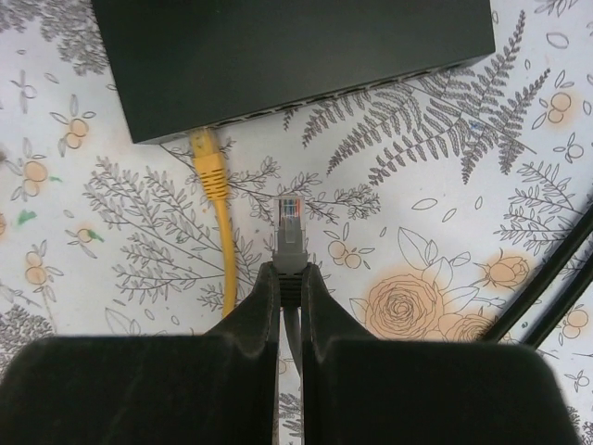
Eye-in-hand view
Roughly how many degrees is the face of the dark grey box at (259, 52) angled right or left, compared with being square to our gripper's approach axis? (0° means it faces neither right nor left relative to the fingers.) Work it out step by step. Normal (right, down, forward): x=-0.09, y=0.20, z=-0.98
Fingers: x=0.01, y=-0.76, z=0.65
Result: 6° left
